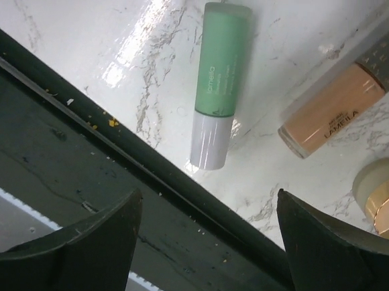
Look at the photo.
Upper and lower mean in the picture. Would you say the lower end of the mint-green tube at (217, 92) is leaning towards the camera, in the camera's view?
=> no
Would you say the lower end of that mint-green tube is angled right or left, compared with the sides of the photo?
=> left
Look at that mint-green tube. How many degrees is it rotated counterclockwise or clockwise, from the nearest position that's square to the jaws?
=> 9 deg clockwise
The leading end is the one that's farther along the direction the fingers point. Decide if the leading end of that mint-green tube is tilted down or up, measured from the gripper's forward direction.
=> up
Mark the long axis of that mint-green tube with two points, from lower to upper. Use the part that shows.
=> (206, 170) and (230, 3)
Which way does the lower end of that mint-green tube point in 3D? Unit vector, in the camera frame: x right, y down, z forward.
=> [-0.11, 0.90, 0.42]
